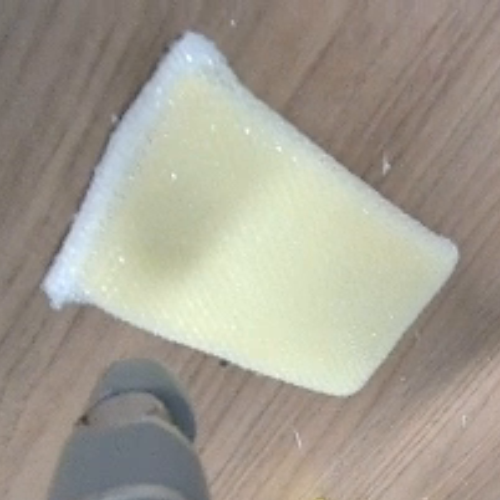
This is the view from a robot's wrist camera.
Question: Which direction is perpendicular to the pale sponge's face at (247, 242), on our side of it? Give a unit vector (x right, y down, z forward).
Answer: (0.13, 0.49, -0.86)

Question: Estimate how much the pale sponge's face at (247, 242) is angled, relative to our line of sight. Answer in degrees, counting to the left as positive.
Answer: -8

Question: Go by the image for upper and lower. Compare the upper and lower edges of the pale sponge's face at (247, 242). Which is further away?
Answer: lower

